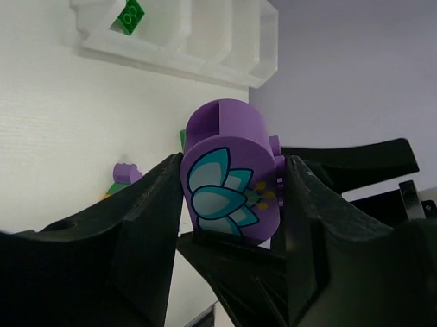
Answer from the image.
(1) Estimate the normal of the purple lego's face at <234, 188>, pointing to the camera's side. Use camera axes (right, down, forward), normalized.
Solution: [-0.04, 0.53, -0.84]
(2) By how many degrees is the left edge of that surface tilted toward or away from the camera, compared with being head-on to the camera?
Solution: 0 deg
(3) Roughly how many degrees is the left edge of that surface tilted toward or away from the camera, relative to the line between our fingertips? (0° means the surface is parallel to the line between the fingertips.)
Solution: 2 deg toward the camera
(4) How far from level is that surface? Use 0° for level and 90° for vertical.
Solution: 65 deg
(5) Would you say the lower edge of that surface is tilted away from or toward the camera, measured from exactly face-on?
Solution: away from the camera
